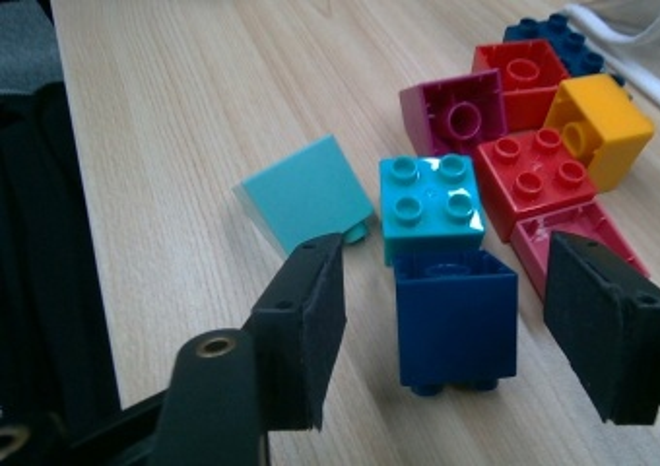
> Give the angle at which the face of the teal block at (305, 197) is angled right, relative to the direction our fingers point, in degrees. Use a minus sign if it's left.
27
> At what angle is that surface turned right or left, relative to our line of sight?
Right by 13°
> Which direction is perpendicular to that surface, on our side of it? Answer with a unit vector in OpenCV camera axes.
[0.27, 0.04, -0.96]
